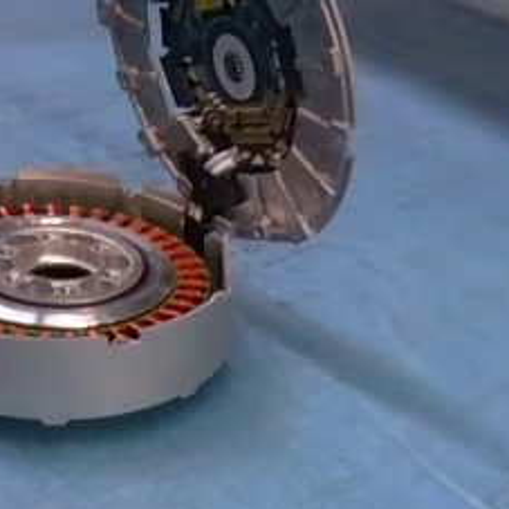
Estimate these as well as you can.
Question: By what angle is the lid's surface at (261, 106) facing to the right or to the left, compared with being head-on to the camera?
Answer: Left by 38°

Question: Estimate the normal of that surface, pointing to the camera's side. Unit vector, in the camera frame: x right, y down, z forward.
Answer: (-0.62, 0.18, -0.76)

